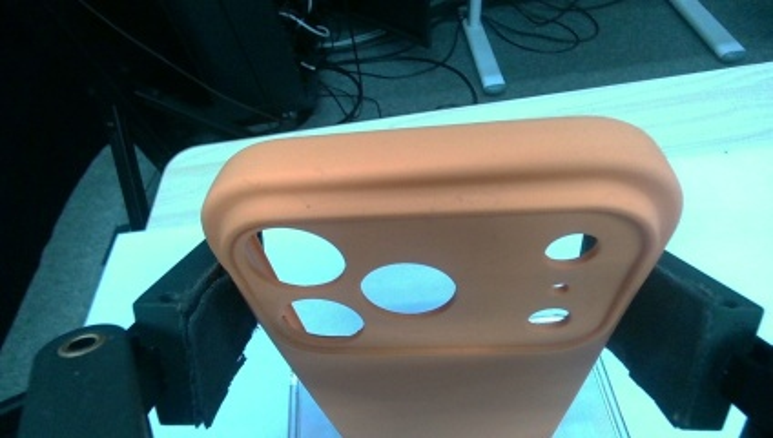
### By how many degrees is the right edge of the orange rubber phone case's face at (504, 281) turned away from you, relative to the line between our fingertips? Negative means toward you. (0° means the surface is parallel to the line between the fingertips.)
-3

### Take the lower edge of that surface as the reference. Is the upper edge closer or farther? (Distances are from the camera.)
closer

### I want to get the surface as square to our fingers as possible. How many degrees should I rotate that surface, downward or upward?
turn it 24° up

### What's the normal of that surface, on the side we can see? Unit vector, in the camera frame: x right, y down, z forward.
[-0.06, 0.66, -0.75]

